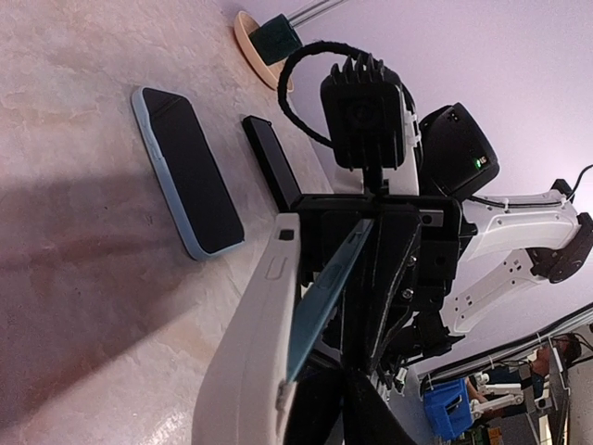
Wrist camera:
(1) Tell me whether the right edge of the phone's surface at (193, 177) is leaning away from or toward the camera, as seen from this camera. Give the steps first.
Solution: Normal (right, down, forward): [0.86, -0.37, -0.36]
Result: Away.
